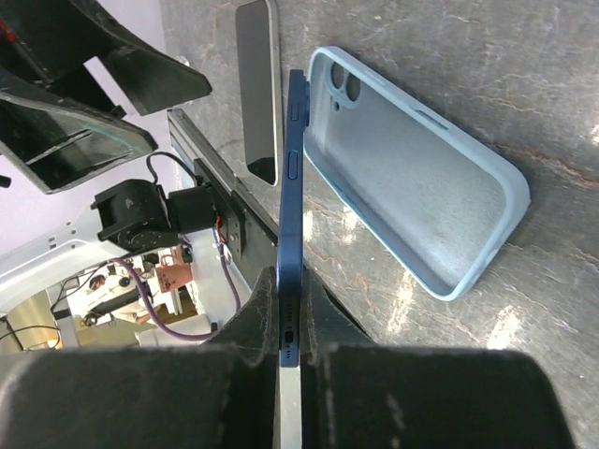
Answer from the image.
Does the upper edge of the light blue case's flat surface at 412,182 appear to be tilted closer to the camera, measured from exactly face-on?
yep
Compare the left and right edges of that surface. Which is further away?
left
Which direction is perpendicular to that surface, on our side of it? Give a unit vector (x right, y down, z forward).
[-0.88, 0.24, -0.42]
